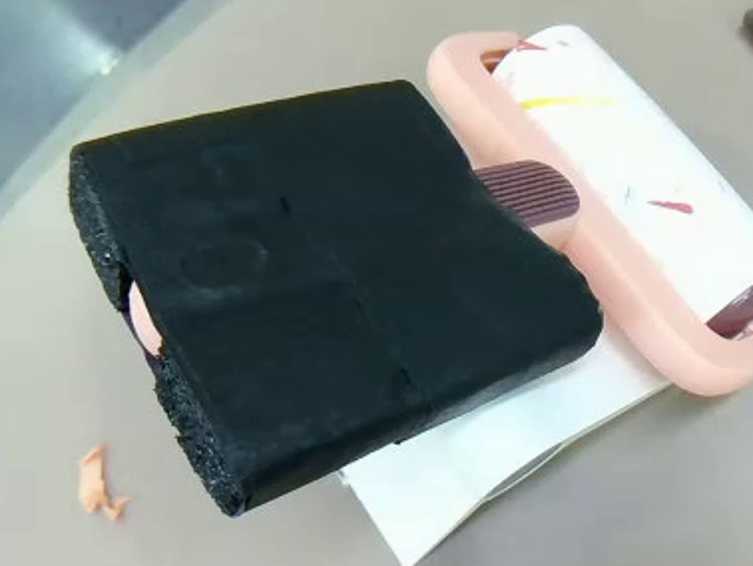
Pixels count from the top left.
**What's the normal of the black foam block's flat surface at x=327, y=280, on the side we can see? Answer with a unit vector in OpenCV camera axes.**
[0.24, -0.57, -0.79]

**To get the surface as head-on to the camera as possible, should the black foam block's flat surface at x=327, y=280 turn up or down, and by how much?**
turn it 35° down

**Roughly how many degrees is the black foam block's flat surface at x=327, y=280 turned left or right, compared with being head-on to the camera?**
13° right

